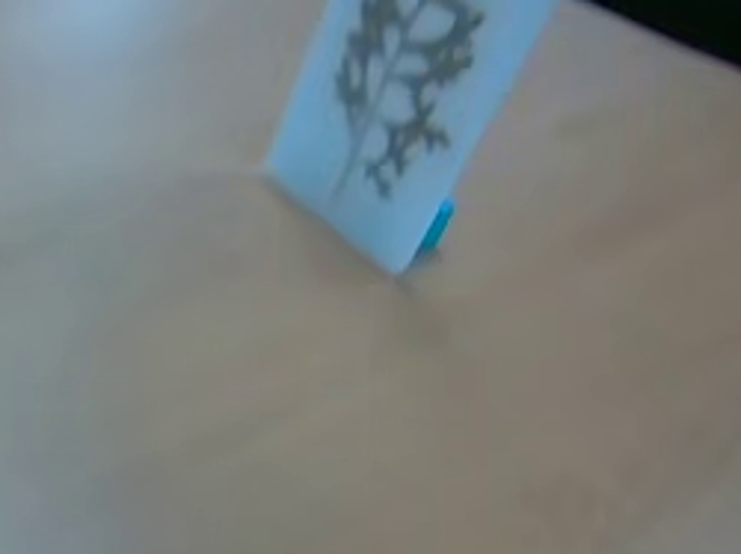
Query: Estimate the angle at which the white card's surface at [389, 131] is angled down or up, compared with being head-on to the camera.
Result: 6° down.
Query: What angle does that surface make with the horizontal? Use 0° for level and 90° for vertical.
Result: 87°.
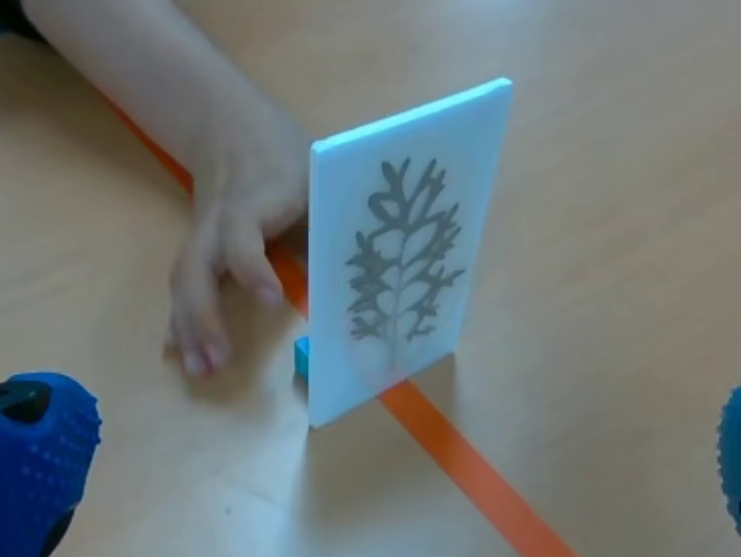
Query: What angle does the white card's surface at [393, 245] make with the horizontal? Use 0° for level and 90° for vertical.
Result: 88°.
